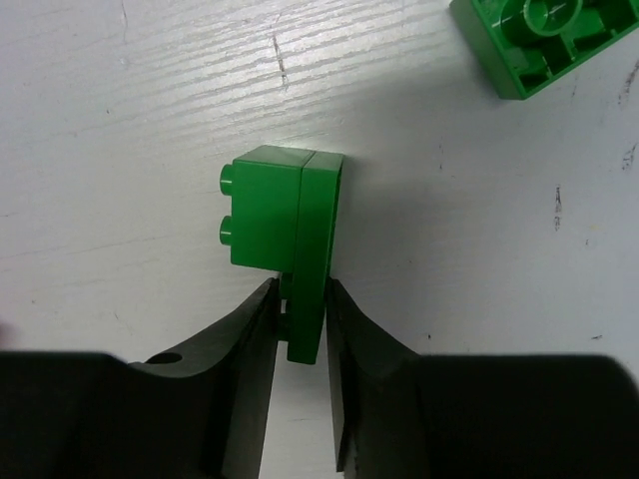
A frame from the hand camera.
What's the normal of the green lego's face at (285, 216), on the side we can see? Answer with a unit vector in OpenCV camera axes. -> (-0.06, 0.39, -0.92)
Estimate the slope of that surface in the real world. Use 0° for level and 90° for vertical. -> 4°
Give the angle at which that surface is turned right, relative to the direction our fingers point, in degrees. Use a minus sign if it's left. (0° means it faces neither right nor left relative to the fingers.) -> -3
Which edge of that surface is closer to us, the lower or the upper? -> the upper edge
